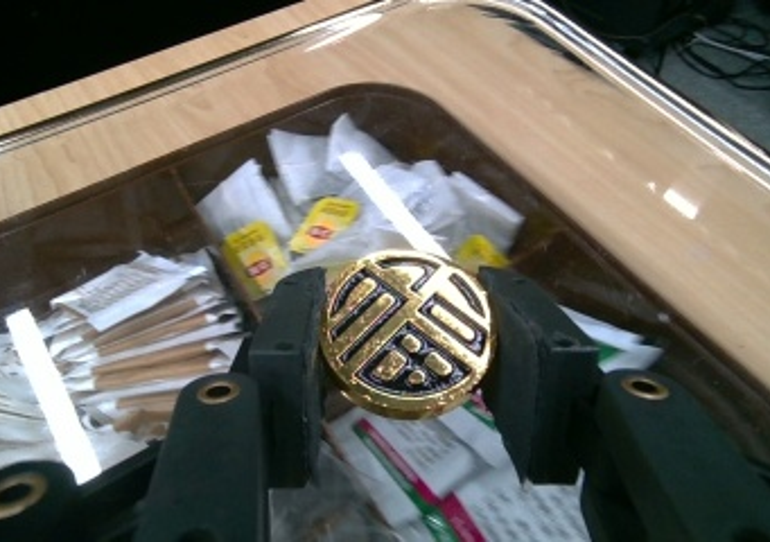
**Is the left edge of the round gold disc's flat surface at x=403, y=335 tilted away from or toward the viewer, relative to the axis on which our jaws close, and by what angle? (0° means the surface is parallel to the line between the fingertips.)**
4 deg away.

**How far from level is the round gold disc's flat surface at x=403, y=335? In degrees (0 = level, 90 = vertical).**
3 deg.

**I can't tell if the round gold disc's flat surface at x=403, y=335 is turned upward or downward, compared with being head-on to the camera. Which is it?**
Up.

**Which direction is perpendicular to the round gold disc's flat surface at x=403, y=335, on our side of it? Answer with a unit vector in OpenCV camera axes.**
(-0.01, -0.54, -0.84)

